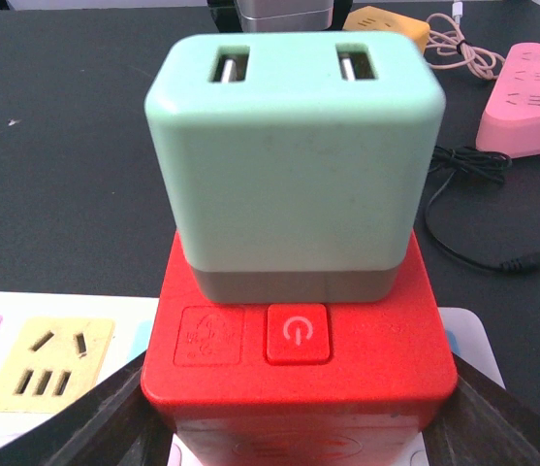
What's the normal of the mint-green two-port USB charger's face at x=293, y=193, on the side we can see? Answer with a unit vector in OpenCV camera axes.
x=-0.02, y=0.70, z=-0.71
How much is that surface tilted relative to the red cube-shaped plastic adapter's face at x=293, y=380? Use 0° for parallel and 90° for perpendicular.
87°
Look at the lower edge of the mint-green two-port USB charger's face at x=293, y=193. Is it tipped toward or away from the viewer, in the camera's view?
away
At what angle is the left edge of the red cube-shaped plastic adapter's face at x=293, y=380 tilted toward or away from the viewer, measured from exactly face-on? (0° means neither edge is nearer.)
0°
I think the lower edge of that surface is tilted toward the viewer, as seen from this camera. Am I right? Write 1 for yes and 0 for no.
1
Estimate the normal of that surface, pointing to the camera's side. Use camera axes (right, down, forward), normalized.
x=-0.05, y=-0.67, z=-0.74
